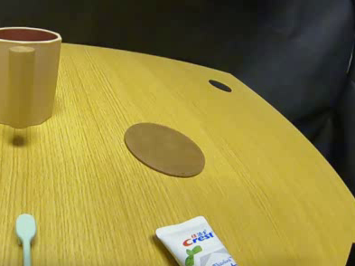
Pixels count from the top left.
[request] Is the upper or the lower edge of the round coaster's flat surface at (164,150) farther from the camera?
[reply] the upper edge
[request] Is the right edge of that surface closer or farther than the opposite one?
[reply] farther
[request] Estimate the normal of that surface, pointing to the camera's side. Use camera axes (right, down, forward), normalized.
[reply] [0.37, -0.78, -0.50]
